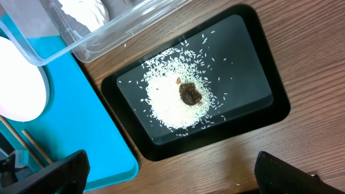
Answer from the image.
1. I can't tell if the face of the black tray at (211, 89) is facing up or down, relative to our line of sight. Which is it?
Down.
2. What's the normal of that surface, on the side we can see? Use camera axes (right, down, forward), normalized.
x=-0.17, y=0.35, z=-0.92
